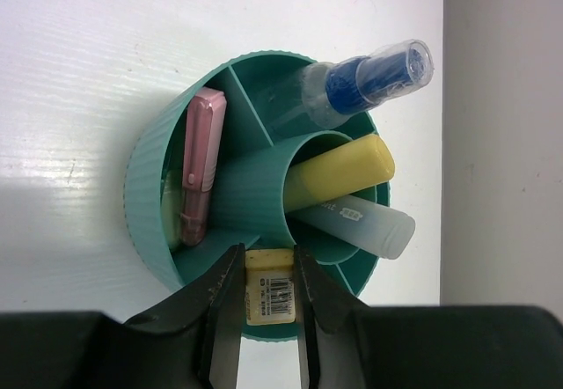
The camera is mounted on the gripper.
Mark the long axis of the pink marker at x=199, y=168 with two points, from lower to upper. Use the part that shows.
x=190, y=245 and x=209, y=88

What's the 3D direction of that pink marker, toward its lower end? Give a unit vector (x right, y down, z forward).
[-0.21, 0.90, 0.39]

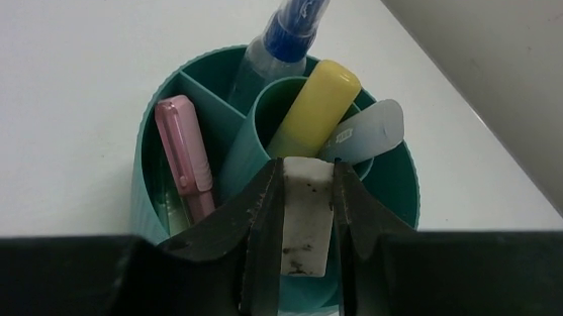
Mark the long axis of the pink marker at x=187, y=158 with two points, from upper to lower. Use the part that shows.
x=169, y=97 and x=205, y=220

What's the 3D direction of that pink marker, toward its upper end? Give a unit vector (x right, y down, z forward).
[-0.24, -0.94, -0.24]

